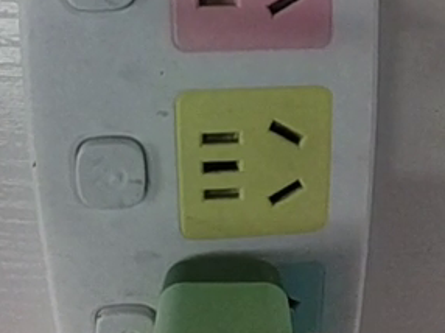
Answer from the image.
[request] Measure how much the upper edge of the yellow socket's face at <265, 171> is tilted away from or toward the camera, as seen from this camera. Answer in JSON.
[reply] {"direction": "toward", "degrees": 18}
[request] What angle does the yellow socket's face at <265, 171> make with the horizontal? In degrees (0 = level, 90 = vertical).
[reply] 1°
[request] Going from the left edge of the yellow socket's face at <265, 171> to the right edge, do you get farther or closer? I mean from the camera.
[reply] farther
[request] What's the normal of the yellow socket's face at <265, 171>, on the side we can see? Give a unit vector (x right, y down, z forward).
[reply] [0.11, 0.30, -0.95]
